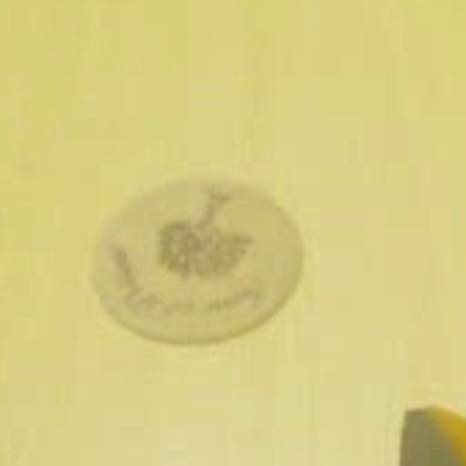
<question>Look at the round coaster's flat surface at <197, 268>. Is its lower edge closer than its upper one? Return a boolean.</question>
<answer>True</answer>
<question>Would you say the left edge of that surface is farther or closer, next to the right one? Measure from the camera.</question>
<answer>Farther</answer>
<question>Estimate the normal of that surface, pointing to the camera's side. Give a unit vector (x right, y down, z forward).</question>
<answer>(-0.09, -0.56, -0.83)</answer>
